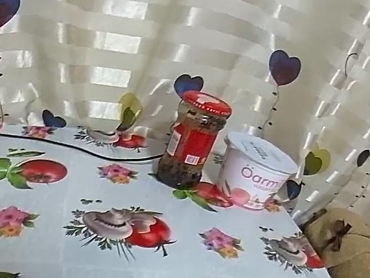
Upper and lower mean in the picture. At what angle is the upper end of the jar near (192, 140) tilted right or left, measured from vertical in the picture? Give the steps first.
Ends: upper (209, 94); lower (175, 187)
Result: Right by 20 deg
